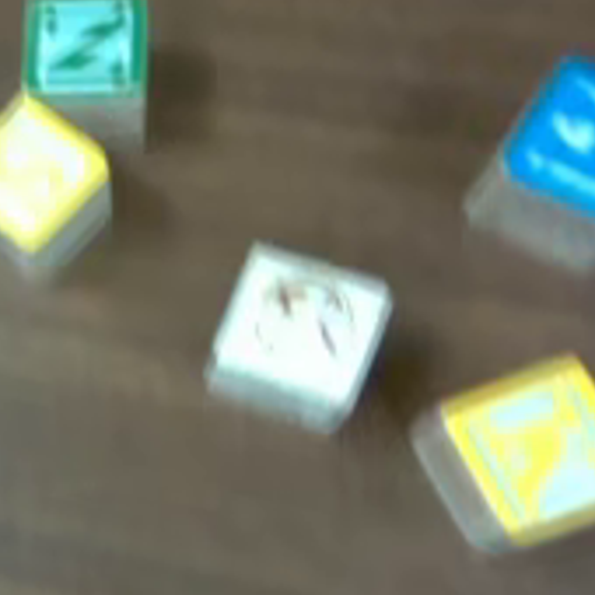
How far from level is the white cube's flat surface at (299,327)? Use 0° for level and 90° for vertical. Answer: 1 deg
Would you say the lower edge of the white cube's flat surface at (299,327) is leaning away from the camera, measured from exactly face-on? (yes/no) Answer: no
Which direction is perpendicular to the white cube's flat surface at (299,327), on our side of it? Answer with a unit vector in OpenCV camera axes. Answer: [0.12, -0.27, -0.96]
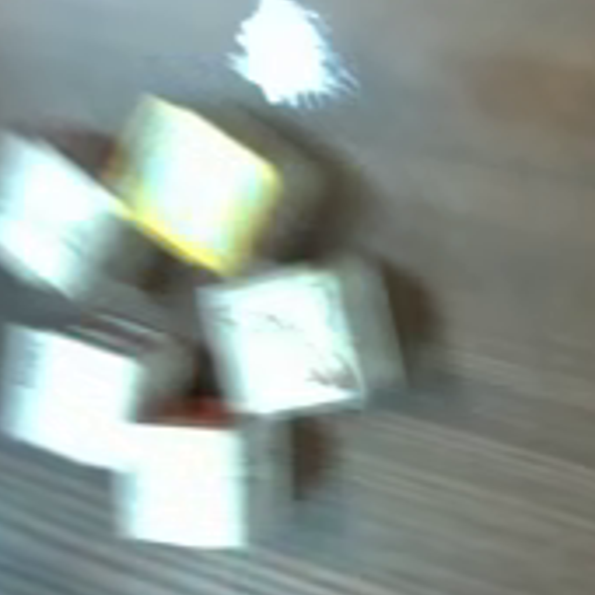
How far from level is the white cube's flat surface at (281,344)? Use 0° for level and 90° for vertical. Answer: 1 deg
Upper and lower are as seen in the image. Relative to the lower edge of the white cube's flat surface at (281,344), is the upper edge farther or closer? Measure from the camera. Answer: closer
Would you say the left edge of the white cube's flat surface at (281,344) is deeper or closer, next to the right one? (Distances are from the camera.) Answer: deeper
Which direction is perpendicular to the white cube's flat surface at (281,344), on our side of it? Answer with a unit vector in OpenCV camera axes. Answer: [-0.38, 0.13, -0.92]
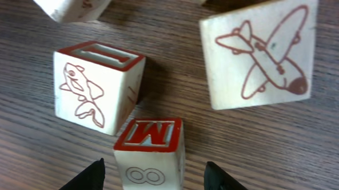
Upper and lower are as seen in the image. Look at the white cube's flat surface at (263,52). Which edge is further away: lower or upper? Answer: lower
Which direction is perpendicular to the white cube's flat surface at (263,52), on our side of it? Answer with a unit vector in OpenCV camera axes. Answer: [-0.14, 0.39, -0.91]
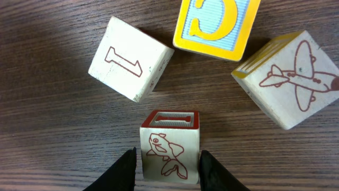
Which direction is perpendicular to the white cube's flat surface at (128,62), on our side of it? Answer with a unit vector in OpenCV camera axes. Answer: [-0.15, 0.21, -0.97]
